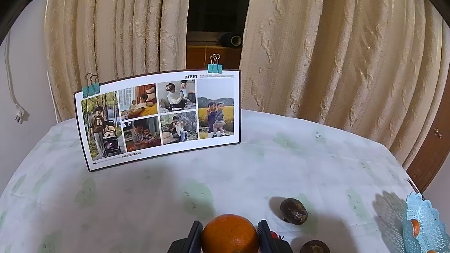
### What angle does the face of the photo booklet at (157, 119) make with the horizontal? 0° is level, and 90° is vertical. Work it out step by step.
Normal (right, down, forward): [0.37, 0.18, -0.91]
Up: [0.09, -0.88, -0.47]
Result: 72 deg

